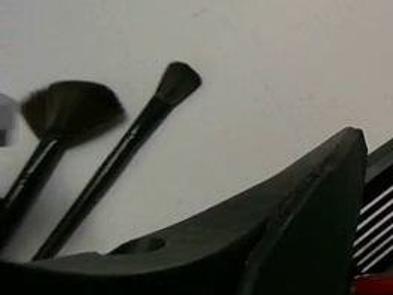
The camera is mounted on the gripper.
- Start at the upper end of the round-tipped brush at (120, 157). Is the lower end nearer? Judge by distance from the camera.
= yes
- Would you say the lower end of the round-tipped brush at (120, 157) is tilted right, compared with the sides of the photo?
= no
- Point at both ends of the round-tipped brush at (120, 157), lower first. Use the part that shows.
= (38, 261) and (191, 67)
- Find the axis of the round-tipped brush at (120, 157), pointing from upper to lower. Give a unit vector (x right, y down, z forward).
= (-0.53, 0.82, -0.22)
